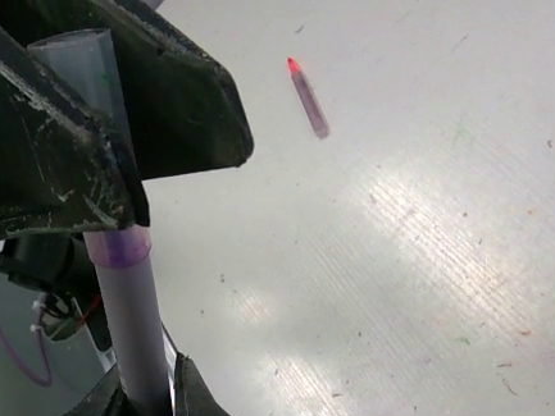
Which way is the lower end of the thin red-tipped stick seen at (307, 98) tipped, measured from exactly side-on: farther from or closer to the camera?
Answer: Closer to the camera.
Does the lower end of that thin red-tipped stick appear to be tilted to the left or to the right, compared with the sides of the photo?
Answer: To the right.
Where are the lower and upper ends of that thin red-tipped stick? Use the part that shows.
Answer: (325, 138) and (289, 56)
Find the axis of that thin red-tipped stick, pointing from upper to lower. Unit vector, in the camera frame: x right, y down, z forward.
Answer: (0.31, 0.81, -0.50)
